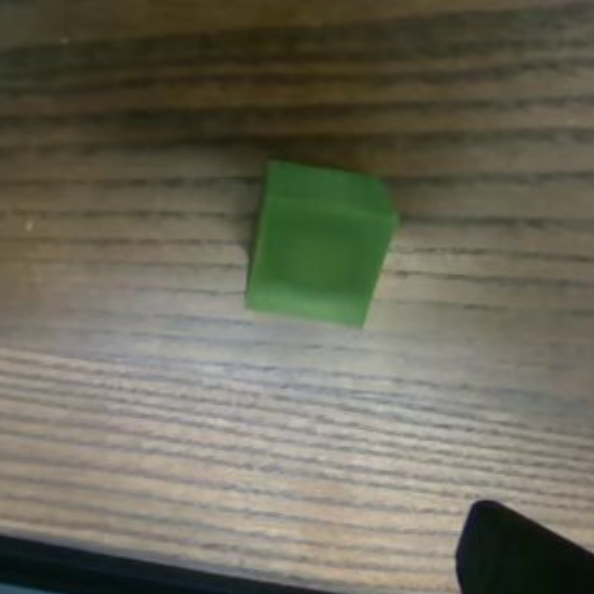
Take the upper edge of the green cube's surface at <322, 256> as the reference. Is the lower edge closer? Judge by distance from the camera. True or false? False
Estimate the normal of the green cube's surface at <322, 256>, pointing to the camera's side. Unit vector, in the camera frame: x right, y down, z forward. x=0.07, y=0.37, z=-0.92
